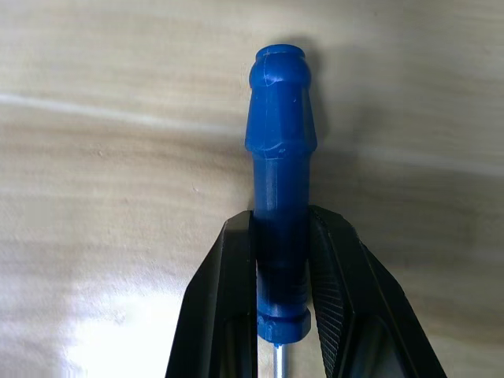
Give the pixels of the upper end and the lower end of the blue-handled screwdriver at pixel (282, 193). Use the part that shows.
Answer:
(280, 44) and (283, 344)
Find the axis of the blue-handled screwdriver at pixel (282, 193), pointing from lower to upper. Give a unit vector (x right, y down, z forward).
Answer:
(-0.02, -1.00, -0.07)
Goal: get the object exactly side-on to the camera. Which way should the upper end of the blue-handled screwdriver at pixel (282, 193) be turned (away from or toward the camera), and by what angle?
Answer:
turn it away from the camera by 6 deg
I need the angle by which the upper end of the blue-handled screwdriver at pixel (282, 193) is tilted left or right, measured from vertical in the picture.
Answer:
left by 1 deg
